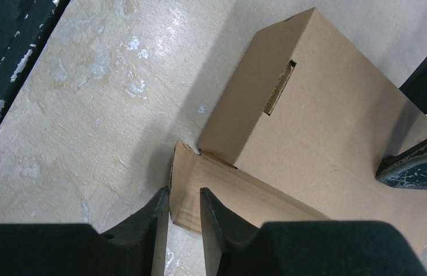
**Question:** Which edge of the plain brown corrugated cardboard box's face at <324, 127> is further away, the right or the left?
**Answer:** the right edge

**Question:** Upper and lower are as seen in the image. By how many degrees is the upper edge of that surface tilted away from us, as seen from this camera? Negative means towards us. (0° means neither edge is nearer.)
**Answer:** -11

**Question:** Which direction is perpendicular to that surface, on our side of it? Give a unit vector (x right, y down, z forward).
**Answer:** (0.43, 0.15, -0.89)

